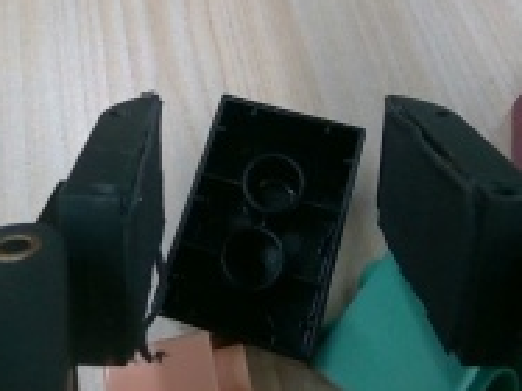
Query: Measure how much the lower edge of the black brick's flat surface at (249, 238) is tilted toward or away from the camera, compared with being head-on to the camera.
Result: Toward the camera by 12 deg.
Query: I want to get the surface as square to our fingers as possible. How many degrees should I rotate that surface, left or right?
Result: Turn it right by 4 deg.
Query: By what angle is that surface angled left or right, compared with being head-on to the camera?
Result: 0 deg.
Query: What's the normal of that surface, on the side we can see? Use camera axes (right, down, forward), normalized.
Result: x=0.02, y=-0.27, z=-0.96
